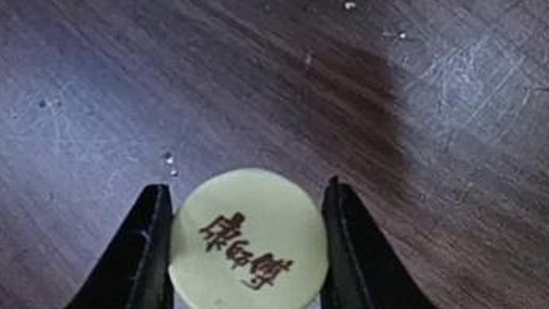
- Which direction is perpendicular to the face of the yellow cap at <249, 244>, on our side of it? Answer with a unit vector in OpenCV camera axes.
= [-0.02, -0.30, -0.95]
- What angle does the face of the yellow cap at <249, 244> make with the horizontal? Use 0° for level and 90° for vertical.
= 26°.
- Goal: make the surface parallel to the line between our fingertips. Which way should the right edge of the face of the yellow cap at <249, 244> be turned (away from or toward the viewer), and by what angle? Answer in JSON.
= {"turn": "away", "degrees": 3}
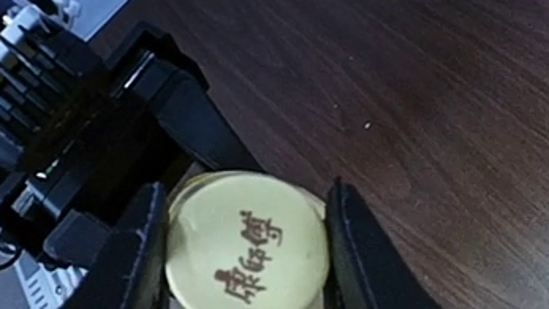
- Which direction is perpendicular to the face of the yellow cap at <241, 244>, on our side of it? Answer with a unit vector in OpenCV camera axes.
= [0.07, -0.37, -0.92]
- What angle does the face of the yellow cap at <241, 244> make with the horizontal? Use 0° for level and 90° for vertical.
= 29°.
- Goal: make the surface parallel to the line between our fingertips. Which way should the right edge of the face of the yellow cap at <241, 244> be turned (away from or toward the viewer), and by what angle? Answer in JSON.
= {"turn": "toward", "degrees": 2}
